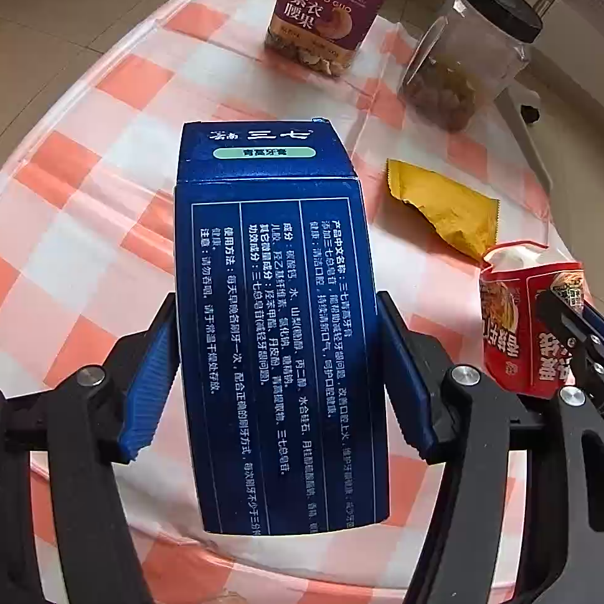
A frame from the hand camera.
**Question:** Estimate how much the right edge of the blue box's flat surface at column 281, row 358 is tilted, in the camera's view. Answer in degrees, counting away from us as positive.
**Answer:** 7

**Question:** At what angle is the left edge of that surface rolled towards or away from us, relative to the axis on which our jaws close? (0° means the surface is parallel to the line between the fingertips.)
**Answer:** 6° towards

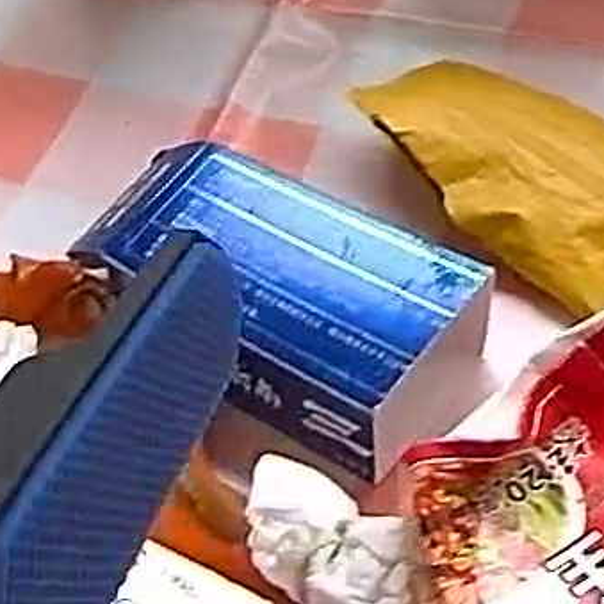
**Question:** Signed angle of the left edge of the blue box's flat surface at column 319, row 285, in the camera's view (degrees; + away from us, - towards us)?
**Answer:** 15

